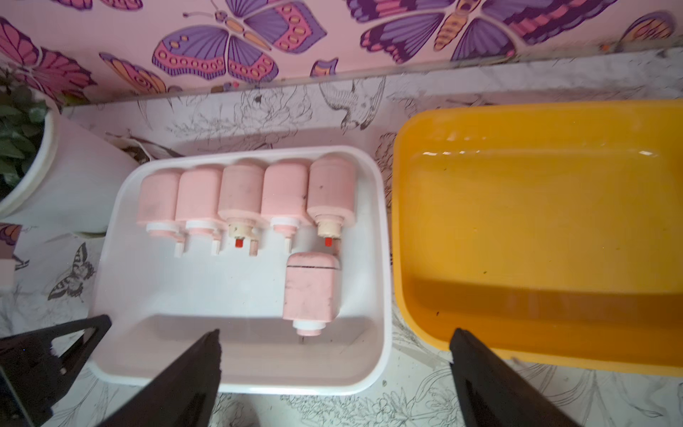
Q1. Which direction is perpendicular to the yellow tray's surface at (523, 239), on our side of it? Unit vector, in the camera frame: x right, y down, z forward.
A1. x=-0.13, y=-0.23, z=-0.96

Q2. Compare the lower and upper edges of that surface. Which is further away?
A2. upper

